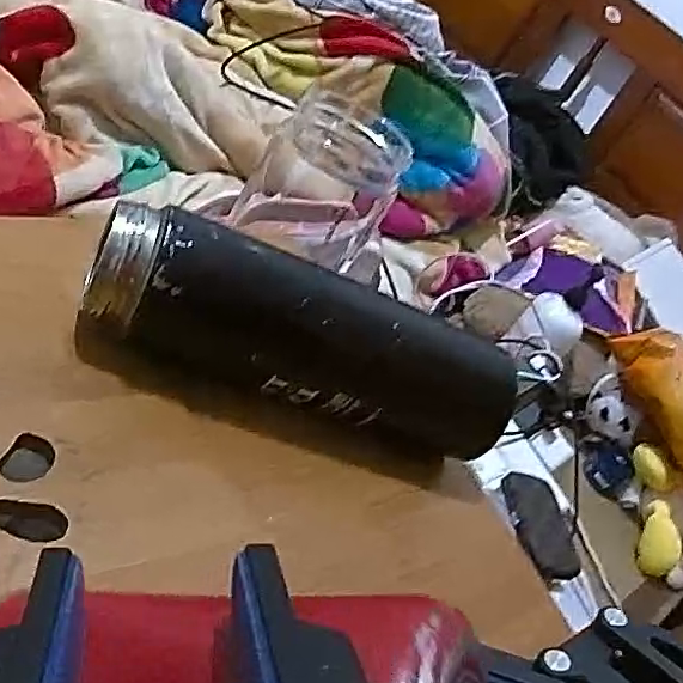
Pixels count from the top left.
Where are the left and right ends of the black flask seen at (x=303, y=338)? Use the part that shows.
(x=90, y=261) and (x=513, y=420)
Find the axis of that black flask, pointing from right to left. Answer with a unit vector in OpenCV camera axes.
[-0.85, -0.32, -0.41]
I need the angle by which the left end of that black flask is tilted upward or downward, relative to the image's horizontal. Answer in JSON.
{"direction": "up", "degrees": 21}
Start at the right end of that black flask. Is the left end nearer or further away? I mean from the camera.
Nearer.
